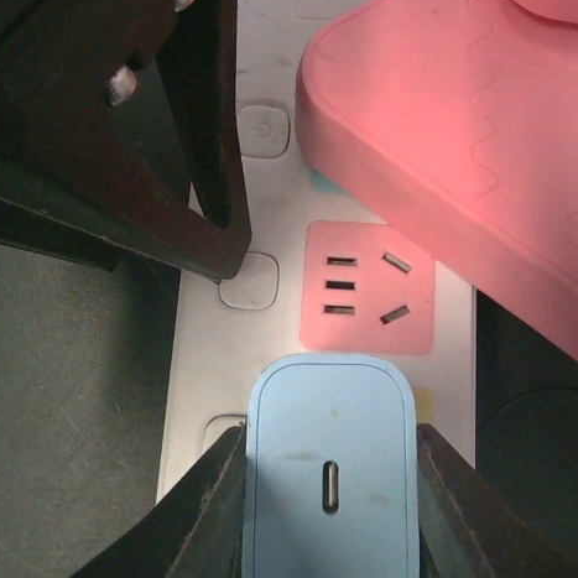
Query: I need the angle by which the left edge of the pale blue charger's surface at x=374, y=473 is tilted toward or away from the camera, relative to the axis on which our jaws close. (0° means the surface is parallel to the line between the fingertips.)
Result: 0°
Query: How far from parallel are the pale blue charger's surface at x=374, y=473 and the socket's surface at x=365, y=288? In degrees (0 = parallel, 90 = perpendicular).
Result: 6°
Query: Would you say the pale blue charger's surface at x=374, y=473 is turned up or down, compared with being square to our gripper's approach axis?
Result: Up
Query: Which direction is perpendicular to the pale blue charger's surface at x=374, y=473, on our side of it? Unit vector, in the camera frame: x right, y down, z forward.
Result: (-0.07, -0.26, -0.96)
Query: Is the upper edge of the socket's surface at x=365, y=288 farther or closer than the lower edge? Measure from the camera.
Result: Farther
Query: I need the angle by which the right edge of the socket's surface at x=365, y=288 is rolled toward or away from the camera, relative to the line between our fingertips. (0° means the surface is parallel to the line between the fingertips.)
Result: Away from the camera by 1°
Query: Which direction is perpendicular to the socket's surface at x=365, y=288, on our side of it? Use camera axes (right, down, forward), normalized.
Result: (-0.07, -0.16, -0.98)
